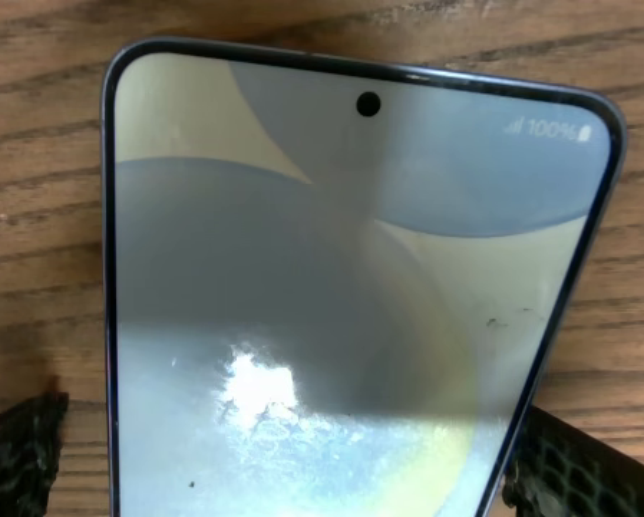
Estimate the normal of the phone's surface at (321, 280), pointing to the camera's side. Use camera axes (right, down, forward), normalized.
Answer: [0.06, 0.35, -0.94]
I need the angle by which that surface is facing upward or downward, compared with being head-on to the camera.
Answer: downward by 23 degrees
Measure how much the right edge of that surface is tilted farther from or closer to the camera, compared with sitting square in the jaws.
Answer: closer to the camera by 1 degree
